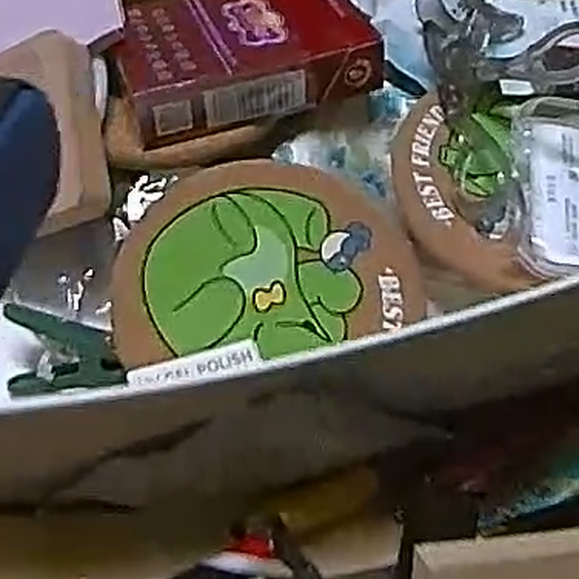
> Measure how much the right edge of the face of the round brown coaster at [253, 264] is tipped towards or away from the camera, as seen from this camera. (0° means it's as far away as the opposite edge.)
Away from the camera by 1 deg
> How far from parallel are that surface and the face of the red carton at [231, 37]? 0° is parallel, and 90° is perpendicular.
38 deg
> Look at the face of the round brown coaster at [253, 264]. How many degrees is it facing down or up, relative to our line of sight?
Up by 4 deg
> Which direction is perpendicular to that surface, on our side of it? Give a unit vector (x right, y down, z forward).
x=0.05, y=-0.05, z=-1.00
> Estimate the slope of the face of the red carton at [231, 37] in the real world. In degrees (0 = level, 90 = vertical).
19 deg
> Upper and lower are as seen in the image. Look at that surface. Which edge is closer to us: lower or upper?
The lower edge
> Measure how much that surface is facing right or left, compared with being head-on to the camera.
Left by 5 deg
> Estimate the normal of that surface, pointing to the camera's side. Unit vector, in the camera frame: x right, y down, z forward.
x=-0.04, y=-0.65, z=-0.76
